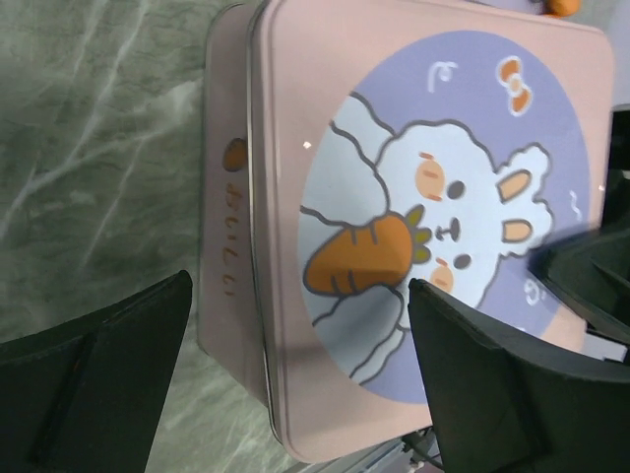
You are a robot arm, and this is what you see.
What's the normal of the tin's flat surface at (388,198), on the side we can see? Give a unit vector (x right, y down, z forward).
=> (0.41, 0.15, -0.90)
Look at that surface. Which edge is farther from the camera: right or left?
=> right
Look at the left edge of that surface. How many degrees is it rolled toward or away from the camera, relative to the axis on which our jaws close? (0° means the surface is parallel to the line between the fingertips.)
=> 25 deg toward
